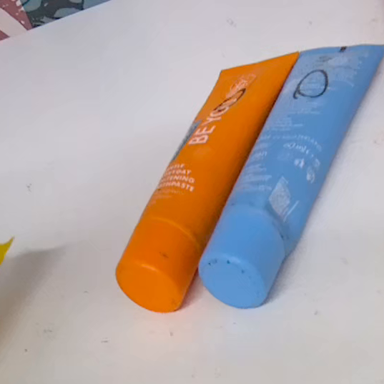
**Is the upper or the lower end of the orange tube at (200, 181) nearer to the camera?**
Lower

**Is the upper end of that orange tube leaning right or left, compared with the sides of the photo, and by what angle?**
26° right

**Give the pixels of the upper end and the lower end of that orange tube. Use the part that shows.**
(273, 33) and (140, 305)

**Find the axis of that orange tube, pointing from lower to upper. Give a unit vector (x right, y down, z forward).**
(0.38, -0.65, 0.66)

